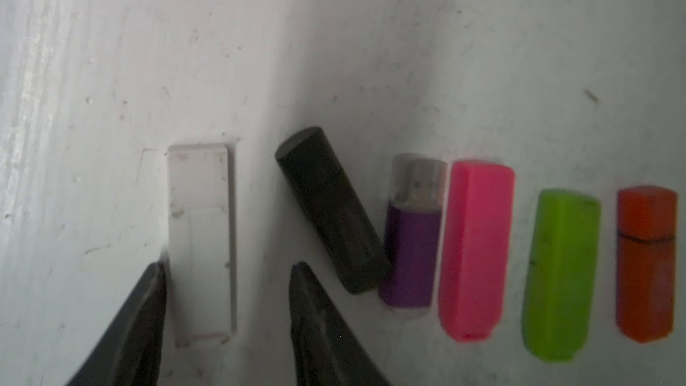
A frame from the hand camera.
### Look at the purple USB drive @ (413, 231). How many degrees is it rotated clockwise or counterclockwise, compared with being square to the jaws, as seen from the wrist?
clockwise by 4°

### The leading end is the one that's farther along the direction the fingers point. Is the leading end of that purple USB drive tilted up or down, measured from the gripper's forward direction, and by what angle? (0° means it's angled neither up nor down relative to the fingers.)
up by 64°

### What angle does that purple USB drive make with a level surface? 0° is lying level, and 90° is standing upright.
2°

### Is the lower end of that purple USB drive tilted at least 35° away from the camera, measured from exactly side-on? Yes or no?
no

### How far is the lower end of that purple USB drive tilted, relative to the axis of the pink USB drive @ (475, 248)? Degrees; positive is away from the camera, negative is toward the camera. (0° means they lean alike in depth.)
0

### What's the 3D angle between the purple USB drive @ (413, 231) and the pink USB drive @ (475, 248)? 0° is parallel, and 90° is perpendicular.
2°

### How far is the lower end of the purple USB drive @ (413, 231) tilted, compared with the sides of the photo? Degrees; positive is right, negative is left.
-4

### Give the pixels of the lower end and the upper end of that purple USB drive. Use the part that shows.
(406, 315) and (418, 155)

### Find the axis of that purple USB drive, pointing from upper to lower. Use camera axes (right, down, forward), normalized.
x=-0.11, y=0.97, z=0.23

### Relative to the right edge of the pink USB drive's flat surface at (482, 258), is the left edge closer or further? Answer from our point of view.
closer

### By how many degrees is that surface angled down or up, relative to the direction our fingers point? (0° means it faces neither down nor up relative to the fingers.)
up by 24°

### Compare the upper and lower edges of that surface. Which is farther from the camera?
lower

